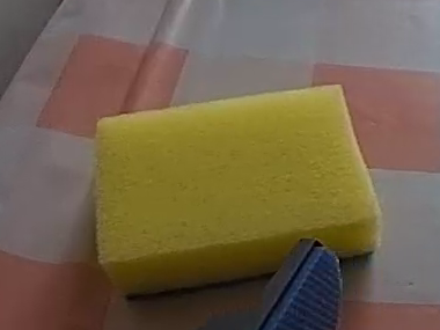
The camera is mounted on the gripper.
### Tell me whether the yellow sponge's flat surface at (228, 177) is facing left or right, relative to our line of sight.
left

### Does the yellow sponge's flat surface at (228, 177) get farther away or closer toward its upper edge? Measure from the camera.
farther away

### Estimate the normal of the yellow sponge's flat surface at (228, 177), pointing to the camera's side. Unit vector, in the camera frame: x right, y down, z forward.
x=-0.13, y=-0.59, z=-0.80

